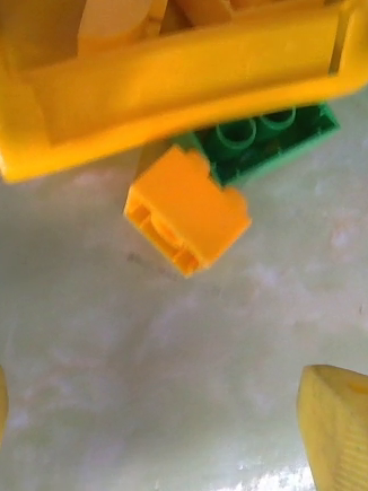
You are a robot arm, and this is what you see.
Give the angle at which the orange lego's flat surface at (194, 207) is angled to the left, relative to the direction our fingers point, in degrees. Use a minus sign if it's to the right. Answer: -8
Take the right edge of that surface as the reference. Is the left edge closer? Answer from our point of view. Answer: Yes.
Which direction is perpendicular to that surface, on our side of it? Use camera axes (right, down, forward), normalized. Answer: (0.18, -0.15, -0.97)
